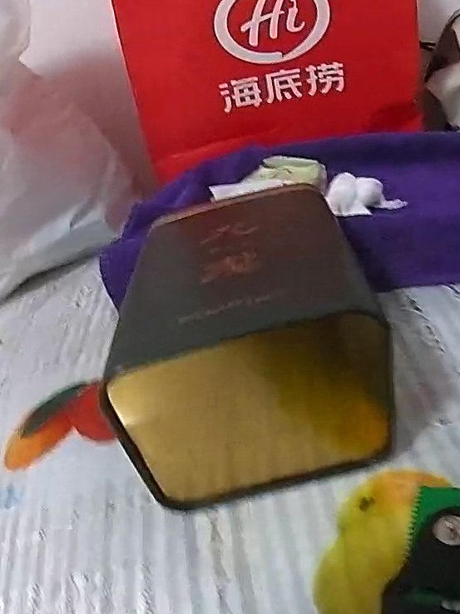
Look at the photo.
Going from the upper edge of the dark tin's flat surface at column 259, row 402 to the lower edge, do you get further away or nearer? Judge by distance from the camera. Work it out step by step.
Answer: Normal (right, down, forward): x=0.03, y=0.49, z=-0.87
Result: Further away.
